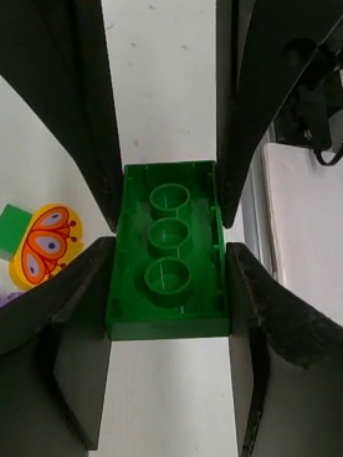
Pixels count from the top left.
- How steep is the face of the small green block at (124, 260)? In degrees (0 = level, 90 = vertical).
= 40°
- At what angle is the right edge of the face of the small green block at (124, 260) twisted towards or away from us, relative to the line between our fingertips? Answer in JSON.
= {"direction": "towards", "degrees": 2}
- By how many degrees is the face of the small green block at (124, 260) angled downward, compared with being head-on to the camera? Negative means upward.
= -40
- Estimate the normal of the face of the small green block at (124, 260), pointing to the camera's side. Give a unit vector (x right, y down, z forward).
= (-0.06, -0.68, -0.73)
